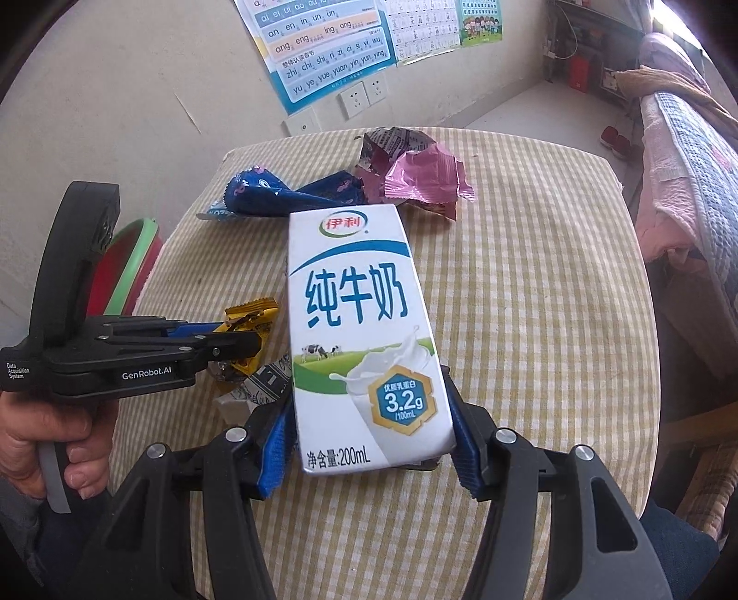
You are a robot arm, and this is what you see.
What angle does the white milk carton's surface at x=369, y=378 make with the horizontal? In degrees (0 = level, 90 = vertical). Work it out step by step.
Normal (right, down, forward): (0.05, -0.43, -0.90)
Up: (-0.22, -0.46, -0.86)
Result: 16°
